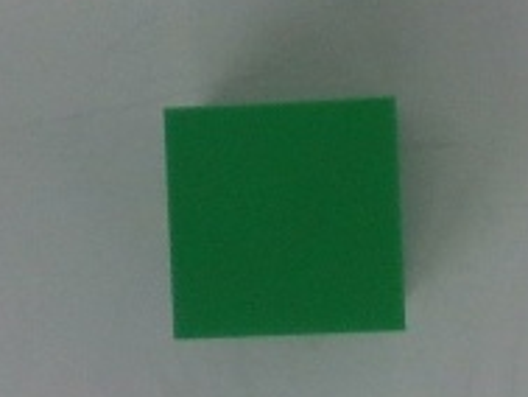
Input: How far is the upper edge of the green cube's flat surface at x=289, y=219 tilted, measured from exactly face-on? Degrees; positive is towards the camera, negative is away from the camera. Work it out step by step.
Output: Normal (right, down, forward): [-0.07, 0.02, -1.00]
Result: 2
